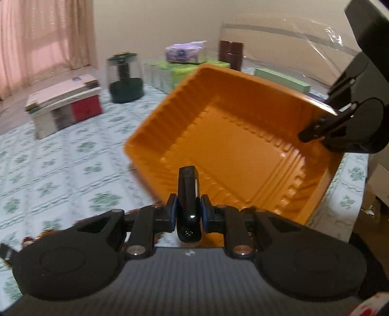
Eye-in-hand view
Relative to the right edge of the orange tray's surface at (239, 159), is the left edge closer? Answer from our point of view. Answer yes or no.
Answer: No.
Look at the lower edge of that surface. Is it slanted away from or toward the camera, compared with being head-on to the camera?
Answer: Toward.
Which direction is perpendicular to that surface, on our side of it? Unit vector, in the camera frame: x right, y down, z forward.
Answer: x=-0.39, y=-0.44, z=-0.81
